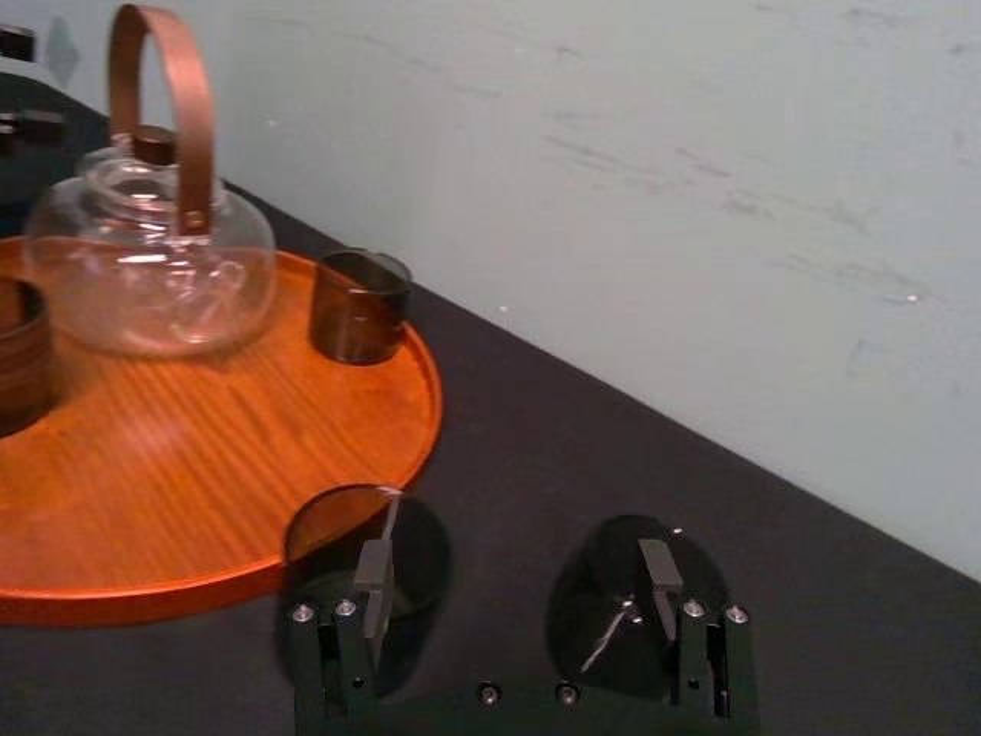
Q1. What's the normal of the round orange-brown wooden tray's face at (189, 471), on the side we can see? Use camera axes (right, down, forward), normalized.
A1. [0.25, -0.82, -0.52]

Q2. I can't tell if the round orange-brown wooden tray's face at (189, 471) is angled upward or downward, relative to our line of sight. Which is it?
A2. Upward

